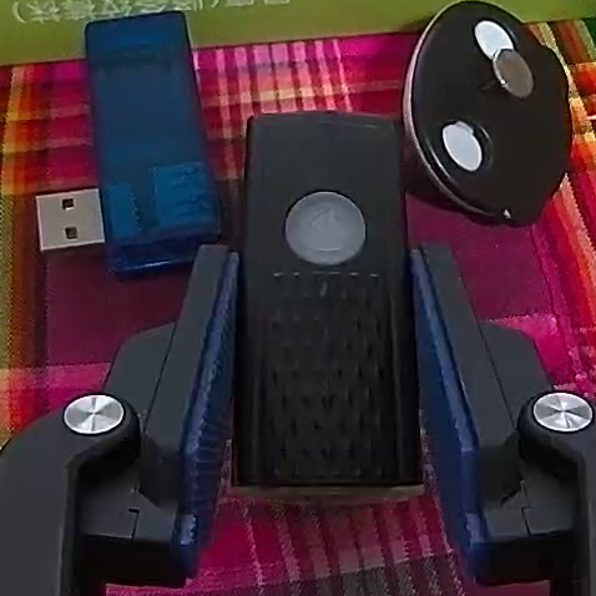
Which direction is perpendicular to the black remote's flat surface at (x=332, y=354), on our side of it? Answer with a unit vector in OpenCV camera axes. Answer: x=0.05, y=-0.33, z=-0.94
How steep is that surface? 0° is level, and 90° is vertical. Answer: 2 degrees
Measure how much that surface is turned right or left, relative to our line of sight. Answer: 6 degrees right
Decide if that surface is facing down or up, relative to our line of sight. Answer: up
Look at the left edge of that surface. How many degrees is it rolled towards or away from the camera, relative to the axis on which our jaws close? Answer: 4 degrees towards
